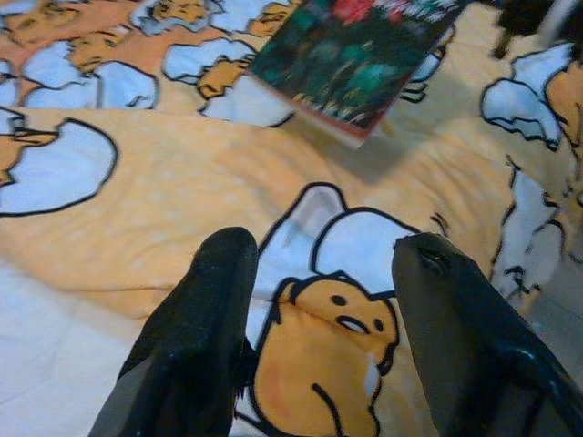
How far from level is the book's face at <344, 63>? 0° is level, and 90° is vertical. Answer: 30 deg.
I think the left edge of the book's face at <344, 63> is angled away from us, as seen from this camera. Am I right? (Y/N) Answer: Y
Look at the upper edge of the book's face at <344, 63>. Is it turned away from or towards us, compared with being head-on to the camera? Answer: Away.
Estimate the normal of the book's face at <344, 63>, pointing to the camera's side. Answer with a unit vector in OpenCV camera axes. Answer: x=-0.38, y=-0.33, z=-0.86
